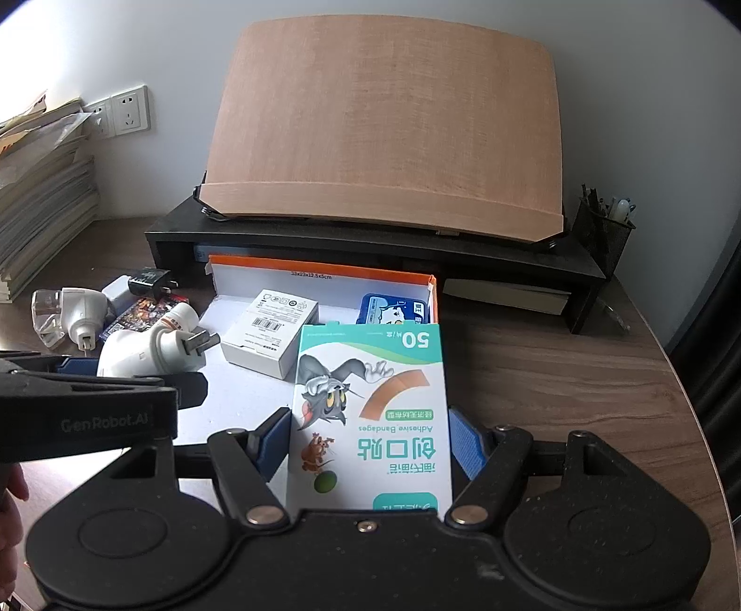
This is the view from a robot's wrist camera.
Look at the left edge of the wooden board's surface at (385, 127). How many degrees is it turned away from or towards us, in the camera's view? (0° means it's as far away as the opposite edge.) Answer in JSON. {"direction": "away", "degrees": 1}
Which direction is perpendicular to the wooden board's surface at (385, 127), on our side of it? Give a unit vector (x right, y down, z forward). [-0.06, 0.07, -1.00]
